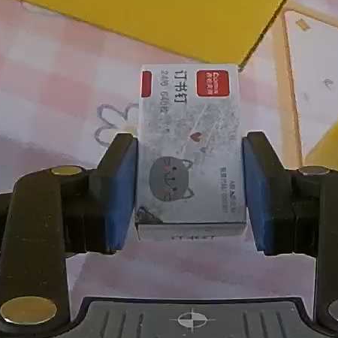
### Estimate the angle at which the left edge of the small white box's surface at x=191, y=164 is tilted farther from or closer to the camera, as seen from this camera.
closer to the camera by 3°

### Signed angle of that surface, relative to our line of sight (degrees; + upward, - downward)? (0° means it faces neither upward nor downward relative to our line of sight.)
27

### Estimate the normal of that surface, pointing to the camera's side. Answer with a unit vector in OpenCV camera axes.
[0.01, -0.44, -0.90]

